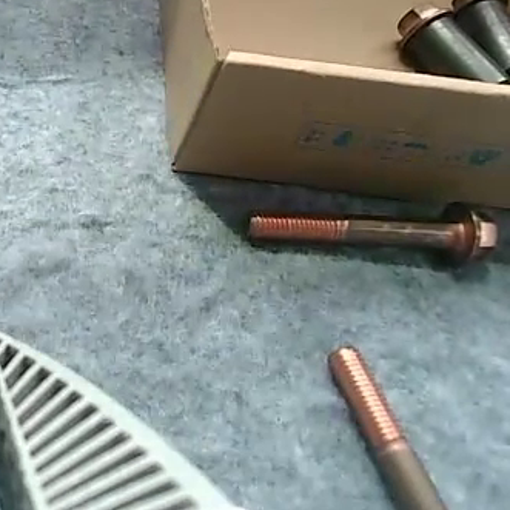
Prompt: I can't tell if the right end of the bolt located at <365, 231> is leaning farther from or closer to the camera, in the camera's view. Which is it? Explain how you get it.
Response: Ends: right <497, 236>; left <249, 227>
Axis, left to right (right, down, forward): (0.95, 0.03, 0.32)
Result: farther

